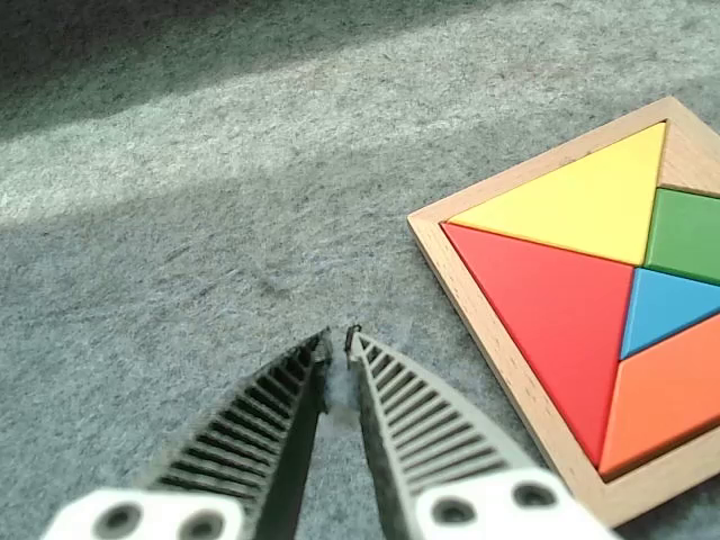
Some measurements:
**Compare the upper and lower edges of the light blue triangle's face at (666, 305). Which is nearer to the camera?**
lower

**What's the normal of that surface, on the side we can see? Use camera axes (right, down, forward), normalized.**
[-0.20, -0.48, -0.86]

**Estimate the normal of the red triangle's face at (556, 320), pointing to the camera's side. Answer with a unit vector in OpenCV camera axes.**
[-0.21, -0.48, -0.85]

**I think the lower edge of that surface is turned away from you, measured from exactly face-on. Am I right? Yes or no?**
no

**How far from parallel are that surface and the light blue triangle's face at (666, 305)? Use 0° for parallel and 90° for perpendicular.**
1°

